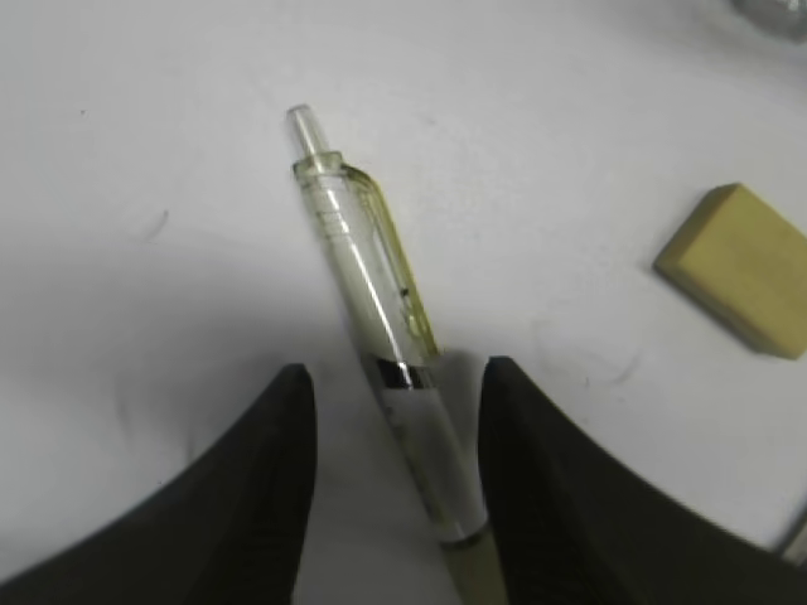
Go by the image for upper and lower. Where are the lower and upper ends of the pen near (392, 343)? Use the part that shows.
(485, 604) and (306, 103)

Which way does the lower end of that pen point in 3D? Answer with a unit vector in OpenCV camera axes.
[0.34, 0.94, -0.01]

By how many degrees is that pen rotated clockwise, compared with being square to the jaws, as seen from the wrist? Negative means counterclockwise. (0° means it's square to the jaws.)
-22

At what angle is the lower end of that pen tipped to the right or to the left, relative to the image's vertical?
20° right

